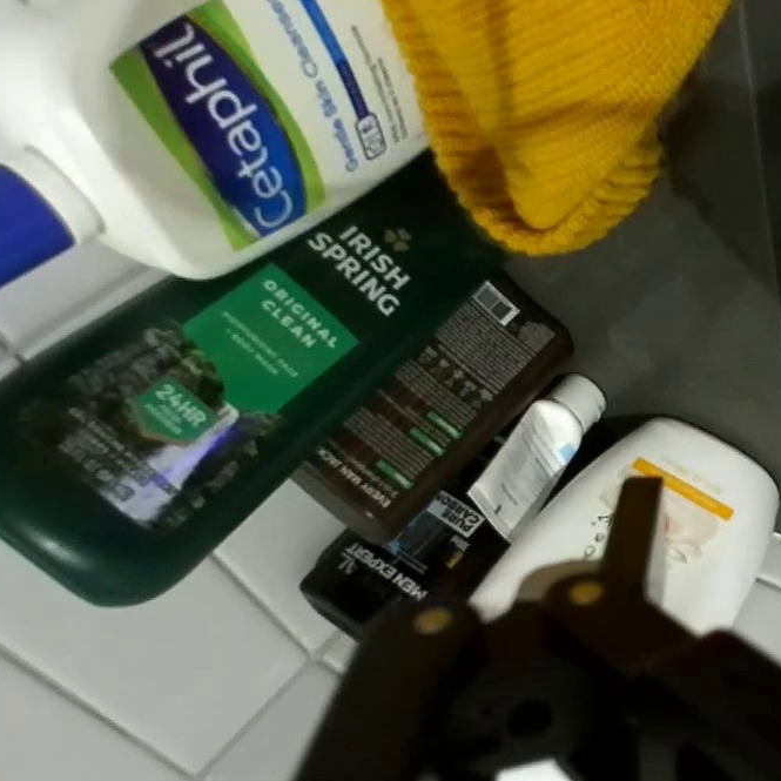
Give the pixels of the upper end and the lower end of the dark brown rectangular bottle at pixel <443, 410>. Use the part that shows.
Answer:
<541, 310> and <337, 518>
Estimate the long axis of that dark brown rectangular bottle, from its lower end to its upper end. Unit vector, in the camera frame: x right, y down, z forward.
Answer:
(0.65, -0.66, 0.37)
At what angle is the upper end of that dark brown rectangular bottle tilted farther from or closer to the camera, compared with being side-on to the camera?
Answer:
24 degrees farther
